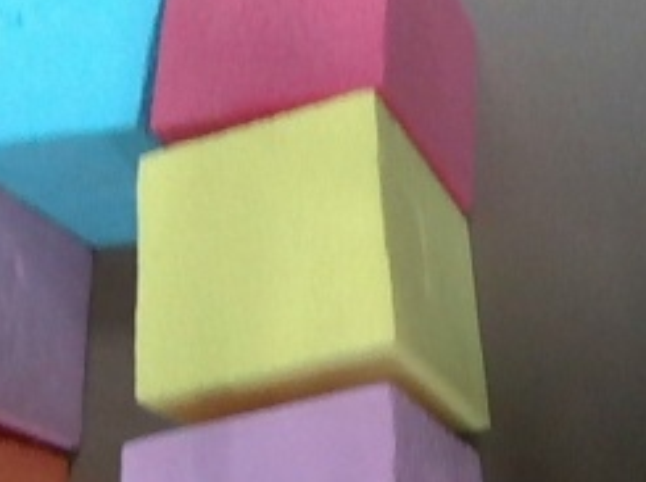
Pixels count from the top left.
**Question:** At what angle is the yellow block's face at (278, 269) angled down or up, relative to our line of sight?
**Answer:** 27 degrees up

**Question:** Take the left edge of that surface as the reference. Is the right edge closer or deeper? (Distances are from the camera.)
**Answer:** closer

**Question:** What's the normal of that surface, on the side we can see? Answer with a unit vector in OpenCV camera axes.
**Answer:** [-0.43, -0.43, -0.80]

